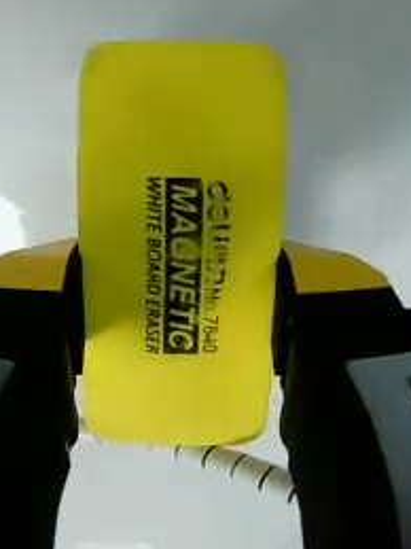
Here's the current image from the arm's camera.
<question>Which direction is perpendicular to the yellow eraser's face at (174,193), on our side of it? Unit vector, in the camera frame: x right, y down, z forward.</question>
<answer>x=0.04, y=0.29, z=-0.96</answer>
